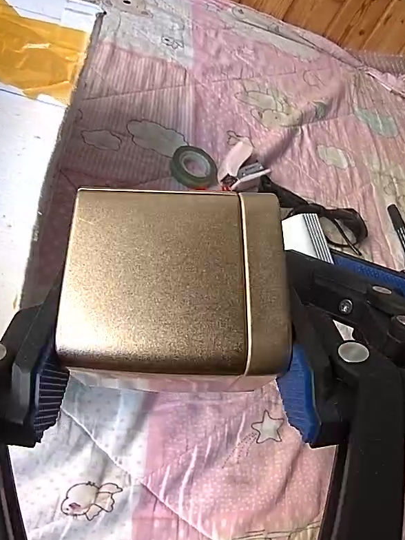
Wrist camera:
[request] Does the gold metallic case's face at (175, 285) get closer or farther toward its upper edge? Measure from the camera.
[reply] farther
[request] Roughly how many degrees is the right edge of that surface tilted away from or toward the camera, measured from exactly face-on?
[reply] 3° away from the camera
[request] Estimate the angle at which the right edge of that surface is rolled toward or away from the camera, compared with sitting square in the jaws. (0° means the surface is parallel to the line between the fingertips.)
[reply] 1° away from the camera
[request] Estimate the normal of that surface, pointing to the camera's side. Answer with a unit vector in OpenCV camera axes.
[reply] [0.10, -0.31, -0.94]
